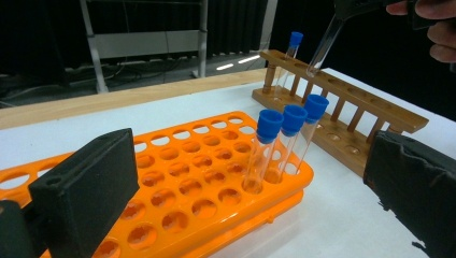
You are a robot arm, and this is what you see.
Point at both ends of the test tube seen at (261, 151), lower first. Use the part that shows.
(249, 192) and (272, 109)
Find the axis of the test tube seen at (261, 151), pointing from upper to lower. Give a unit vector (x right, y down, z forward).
(-0.11, 0.79, 0.60)
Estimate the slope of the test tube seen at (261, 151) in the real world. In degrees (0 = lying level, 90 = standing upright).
88 degrees
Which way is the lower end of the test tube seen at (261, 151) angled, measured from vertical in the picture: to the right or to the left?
to the left
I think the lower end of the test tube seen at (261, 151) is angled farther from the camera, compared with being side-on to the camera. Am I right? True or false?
true
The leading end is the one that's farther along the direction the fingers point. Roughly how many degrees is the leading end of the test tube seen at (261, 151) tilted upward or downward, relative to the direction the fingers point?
70 degrees downward
